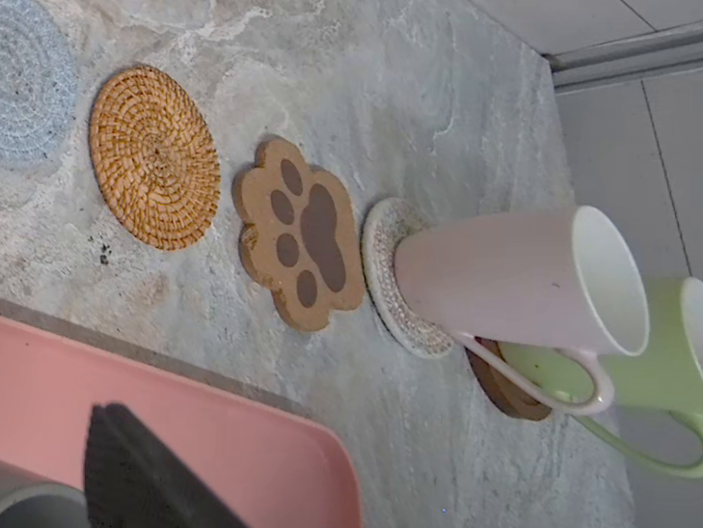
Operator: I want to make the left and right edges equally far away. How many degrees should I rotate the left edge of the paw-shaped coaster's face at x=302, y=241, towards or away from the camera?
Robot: Turn it away from the camera by 59 deg.
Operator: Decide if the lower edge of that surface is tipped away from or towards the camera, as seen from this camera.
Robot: Towards.
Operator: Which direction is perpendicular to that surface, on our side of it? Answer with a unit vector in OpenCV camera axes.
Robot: [0.87, -0.10, -0.48]
